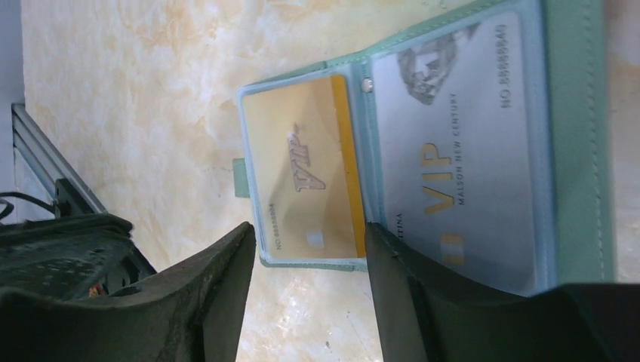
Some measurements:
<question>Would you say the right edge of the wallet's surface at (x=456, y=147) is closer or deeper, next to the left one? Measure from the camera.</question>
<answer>closer</answer>
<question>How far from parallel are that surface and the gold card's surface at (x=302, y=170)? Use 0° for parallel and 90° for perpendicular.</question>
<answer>13 degrees</answer>
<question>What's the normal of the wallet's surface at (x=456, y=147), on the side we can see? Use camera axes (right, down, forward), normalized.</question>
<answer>(-0.63, 0.14, -0.76)</answer>
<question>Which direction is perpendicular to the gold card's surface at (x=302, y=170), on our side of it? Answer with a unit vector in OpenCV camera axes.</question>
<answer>(-0.44, 0.15, -0.89)</answer>
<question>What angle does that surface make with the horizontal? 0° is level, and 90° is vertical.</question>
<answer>10 degrees</answer>
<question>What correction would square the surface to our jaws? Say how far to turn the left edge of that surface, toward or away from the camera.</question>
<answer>turn it toward the camera by 26 degrees</answer>
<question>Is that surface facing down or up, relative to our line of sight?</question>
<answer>down</answer>
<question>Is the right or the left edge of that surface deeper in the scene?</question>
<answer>left</answer>
